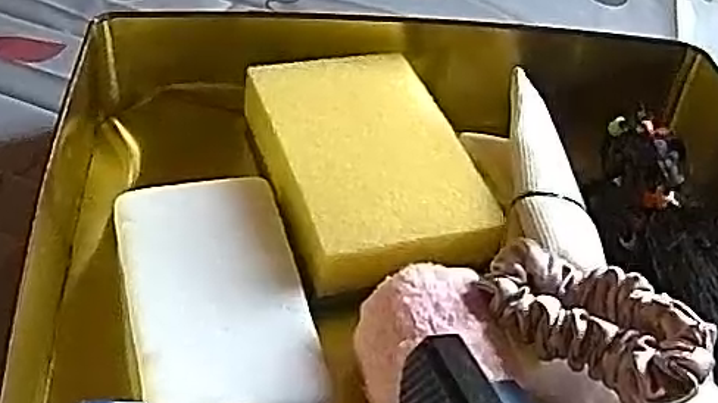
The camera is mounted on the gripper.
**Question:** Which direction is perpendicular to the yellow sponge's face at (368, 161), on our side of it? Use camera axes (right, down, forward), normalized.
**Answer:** (0.15, -0.69, -0.71)

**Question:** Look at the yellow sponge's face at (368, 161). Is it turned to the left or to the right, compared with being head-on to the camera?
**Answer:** right

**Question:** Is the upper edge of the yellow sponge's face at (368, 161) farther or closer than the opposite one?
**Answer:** farther

